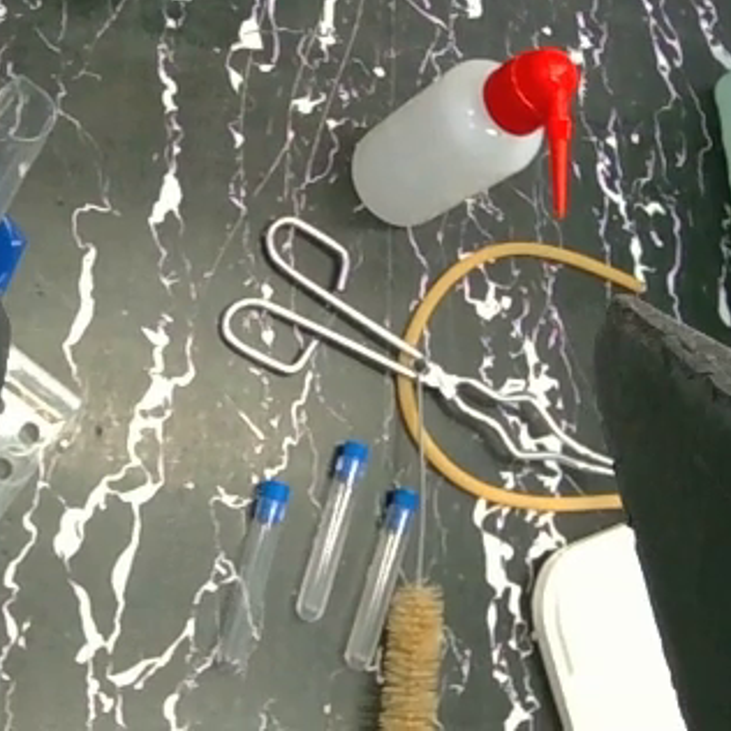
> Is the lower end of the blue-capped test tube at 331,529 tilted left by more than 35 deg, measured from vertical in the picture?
No
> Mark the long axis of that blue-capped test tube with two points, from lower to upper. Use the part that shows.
307,621 and 354,441
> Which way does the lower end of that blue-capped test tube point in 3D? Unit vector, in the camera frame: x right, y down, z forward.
x=-0.25, y=0.94, z=-0.24
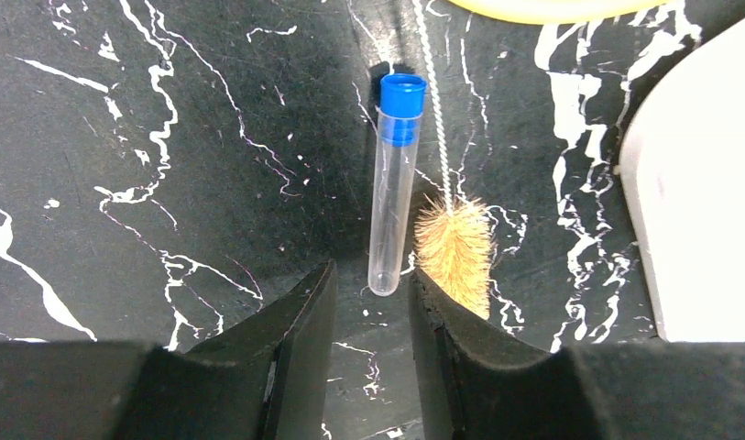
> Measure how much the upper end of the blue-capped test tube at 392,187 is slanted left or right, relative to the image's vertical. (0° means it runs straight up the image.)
Right by 6 deg
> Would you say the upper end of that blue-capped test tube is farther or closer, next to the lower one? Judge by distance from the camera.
Closer
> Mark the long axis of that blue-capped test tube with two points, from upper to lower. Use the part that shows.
404,74 and 381,295
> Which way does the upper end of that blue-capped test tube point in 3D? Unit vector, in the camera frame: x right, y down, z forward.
x=0.06, y=-0.78, z=-0.63
